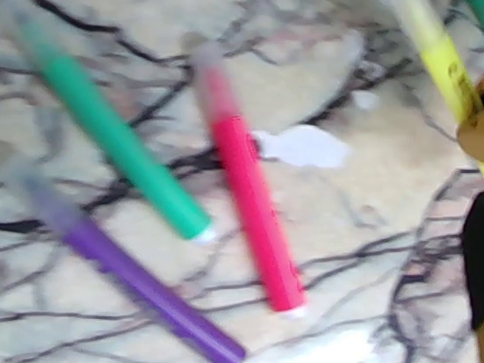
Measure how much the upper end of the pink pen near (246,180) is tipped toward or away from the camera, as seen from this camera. 0 degrees
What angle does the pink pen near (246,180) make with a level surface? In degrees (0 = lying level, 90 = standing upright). 3 degrees
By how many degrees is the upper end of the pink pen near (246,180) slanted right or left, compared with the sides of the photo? Left by 19 degrees
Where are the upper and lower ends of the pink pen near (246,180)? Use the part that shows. (200,44) and (293,311)
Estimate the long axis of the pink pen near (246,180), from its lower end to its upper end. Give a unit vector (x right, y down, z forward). x=-0.32, y=-0.95, z=0.01
